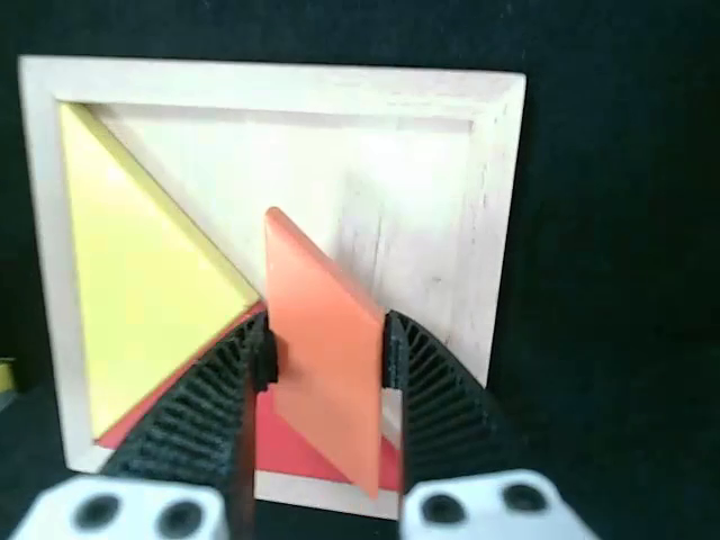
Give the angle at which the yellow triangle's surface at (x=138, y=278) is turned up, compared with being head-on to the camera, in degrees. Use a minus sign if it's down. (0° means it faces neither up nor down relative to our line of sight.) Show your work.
Normal (right, down, forward): [-0.16, 0.30, -0.94]
Result: -21
